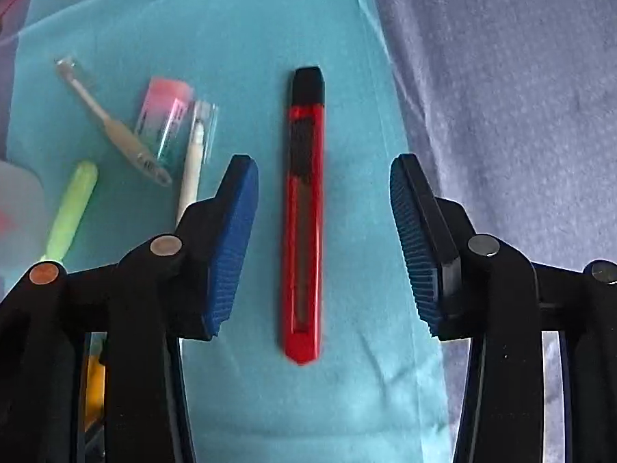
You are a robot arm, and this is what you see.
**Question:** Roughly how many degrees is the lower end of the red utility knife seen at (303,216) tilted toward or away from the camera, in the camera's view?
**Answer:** away by 1 deg

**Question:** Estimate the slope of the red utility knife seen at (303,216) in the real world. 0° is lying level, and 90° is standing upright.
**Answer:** 3 deg

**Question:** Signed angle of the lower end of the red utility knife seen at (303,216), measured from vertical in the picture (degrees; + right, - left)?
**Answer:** -1

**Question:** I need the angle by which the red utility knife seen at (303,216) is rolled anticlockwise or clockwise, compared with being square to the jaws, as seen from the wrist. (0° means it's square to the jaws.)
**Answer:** clockwise by 1 deg

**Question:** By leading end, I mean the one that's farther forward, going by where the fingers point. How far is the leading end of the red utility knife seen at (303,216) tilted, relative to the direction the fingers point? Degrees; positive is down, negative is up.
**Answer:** -54

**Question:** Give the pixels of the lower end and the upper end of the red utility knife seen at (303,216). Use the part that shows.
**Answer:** (300,364) and (307,66)

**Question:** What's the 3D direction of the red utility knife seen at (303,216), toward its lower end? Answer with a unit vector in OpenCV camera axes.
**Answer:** [-0.03, 1.00, 0.05]

